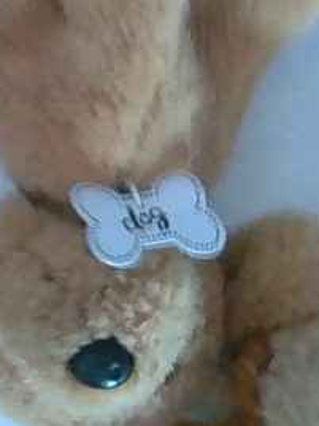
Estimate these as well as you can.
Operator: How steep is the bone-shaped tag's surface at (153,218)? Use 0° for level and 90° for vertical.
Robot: 31°
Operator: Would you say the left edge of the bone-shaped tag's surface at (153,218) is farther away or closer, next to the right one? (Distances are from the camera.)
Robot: closer
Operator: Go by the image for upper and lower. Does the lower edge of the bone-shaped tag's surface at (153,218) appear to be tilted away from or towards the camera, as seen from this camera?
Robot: towards the camera
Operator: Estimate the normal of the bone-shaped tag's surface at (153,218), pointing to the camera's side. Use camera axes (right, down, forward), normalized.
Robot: [0.31, -0.53, -0.79]
